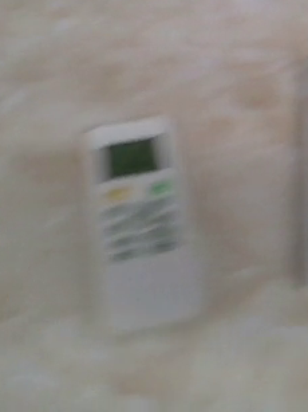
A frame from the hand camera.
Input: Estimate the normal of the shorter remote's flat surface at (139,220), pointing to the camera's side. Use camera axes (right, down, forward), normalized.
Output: [-0.07, -0.48, -0.87]
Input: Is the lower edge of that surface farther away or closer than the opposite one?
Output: closer
